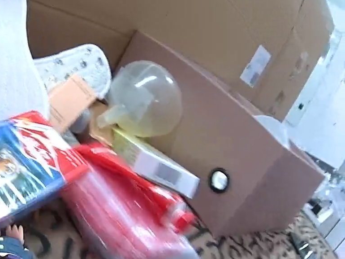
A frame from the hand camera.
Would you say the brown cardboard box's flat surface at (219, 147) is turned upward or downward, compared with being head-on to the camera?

up

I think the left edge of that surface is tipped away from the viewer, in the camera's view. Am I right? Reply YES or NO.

YES

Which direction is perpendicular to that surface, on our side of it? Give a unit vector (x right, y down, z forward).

x=-0.59, y=-0.16, z=-0.79

